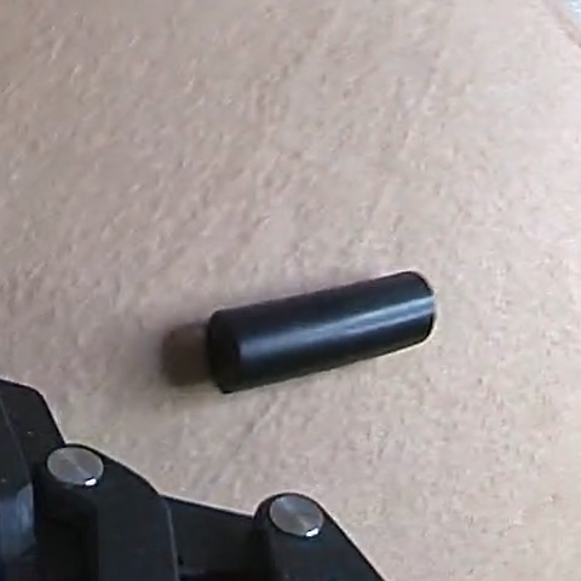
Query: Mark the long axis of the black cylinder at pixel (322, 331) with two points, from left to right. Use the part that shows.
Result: (205, 359) and (436, 298)
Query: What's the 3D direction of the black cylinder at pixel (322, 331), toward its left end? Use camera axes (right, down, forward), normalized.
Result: (-0.82, 0.14, -0.55)
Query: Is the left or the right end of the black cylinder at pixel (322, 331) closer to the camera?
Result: The left end
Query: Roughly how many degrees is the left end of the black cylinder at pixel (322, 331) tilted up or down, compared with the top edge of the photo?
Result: Down by 15 degrees
